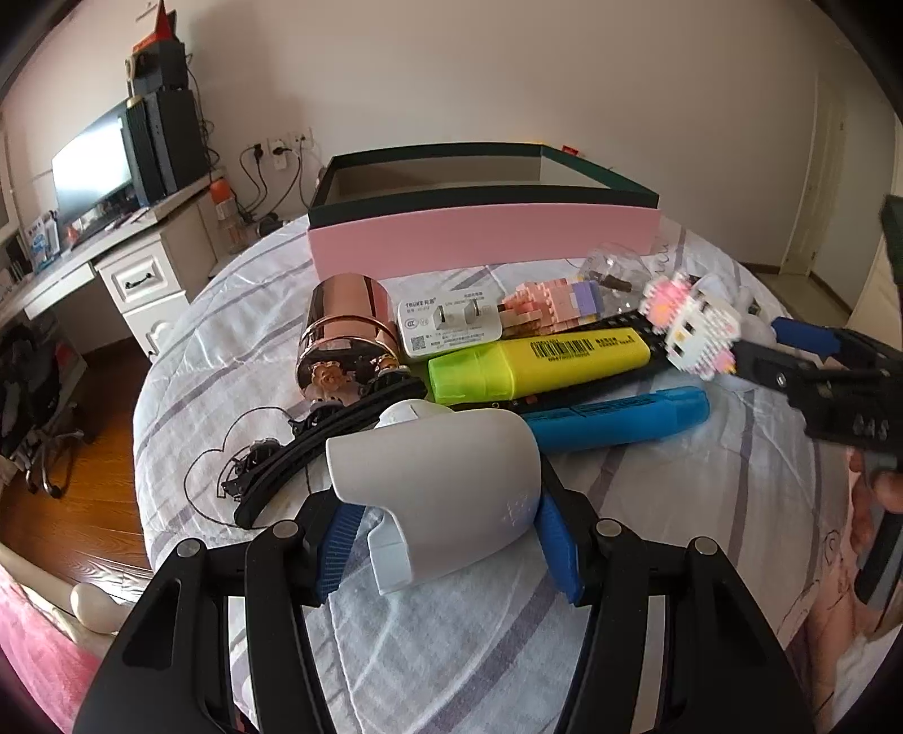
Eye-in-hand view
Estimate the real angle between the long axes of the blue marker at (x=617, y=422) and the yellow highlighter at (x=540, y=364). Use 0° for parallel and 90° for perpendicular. 8 deg
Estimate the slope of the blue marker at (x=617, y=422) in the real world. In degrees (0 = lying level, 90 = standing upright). 2 deg
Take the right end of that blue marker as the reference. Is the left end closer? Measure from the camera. Yes
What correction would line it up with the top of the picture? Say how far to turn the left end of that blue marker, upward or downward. Turn it up by 11 deg
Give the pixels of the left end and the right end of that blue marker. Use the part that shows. (x=524, y=438) and (x=708, y=403)
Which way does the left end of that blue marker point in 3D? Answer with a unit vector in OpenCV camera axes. x=-0.99, y=0.09, z=-0.12
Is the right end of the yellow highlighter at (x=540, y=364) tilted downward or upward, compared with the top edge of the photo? Up
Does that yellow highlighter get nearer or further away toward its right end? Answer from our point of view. Further away
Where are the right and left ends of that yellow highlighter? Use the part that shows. (x=648, y=344) and (x=430, y=384)
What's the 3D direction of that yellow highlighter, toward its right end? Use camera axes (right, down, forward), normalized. x=0.96, y=-0.16, z=0.22
